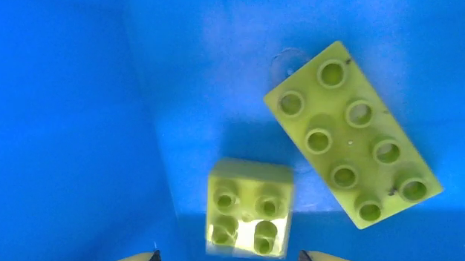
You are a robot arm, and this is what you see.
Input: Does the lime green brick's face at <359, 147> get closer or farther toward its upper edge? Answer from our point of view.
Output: Closer
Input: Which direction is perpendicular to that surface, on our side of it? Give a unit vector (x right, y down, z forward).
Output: x=-0.24, y=0.25, z=-0.94
